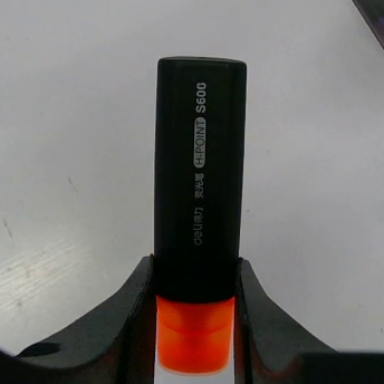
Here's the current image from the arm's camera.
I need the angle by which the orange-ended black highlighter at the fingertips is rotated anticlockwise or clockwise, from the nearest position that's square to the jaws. clockwise by 1 degree
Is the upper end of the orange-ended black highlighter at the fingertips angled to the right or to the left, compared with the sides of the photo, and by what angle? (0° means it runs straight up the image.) right by 1 degree
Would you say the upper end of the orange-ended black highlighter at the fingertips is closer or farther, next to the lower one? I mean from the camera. closer
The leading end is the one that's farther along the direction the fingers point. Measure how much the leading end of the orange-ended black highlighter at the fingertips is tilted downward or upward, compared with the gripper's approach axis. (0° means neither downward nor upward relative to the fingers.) up by 59 degrees
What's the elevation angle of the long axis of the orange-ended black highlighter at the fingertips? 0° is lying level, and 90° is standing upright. 28 degrees
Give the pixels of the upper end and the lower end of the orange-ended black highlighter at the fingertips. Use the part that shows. [199, 58] and [196, 374]
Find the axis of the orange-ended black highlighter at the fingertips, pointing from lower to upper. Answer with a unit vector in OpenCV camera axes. (0.01, -0.96, -0.29)
